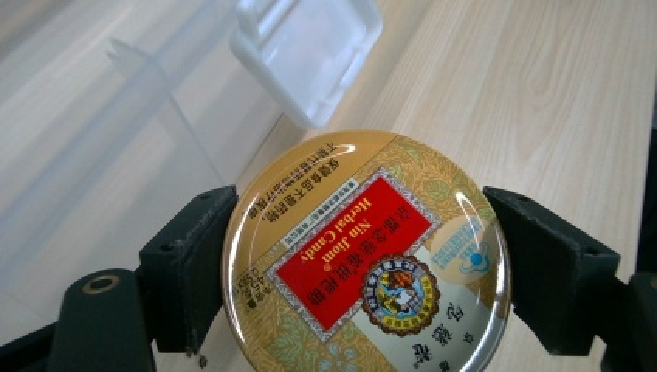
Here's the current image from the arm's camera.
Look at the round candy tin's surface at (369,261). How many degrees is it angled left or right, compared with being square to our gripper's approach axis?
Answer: 0 degrees
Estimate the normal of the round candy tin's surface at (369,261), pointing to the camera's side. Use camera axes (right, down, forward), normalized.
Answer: (0.00, -0.30, -0.95)
